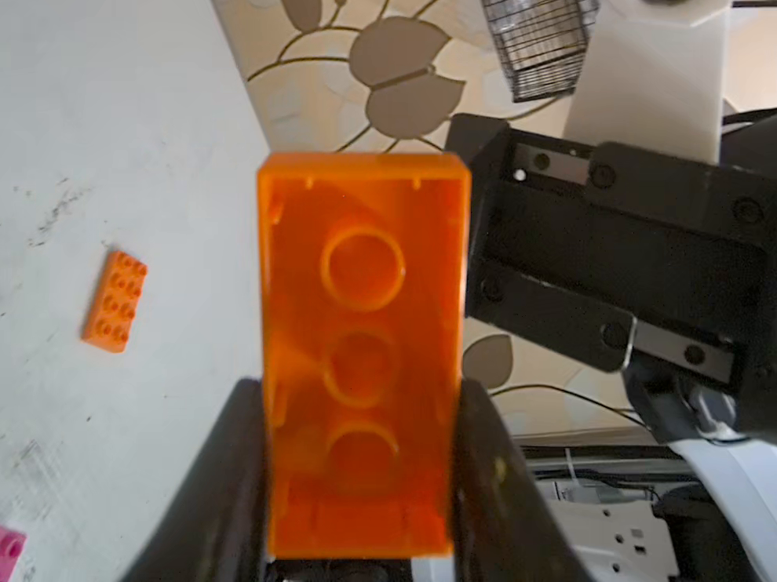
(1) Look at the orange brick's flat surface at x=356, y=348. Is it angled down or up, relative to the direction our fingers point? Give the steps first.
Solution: Normal (right, down, forward): [0.08, 0.43, -0.90]
Fingers: [-0.05, -0.70, 0.71]
Result: up
